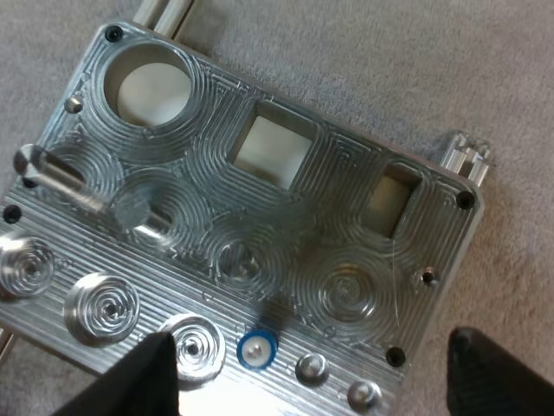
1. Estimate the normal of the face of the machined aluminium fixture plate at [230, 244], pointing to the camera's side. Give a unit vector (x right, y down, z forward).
[-0.01, -0.15, -0.99]
